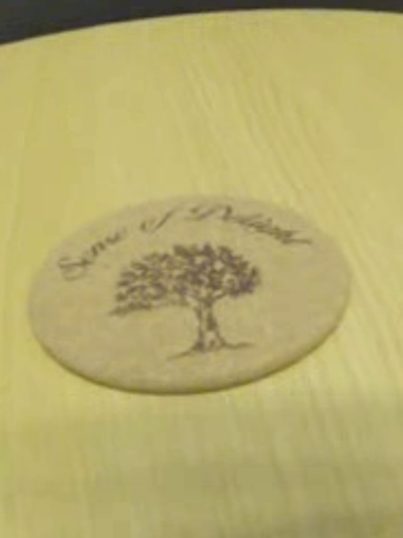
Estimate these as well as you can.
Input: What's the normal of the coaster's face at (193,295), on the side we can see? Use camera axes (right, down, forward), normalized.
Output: x=-0.07, y=-0.72, z=-0.69
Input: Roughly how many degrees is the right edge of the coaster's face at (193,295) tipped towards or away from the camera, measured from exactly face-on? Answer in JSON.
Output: {"direction": "towards", "degrees": 7}
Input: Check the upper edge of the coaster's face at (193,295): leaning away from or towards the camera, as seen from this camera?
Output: away
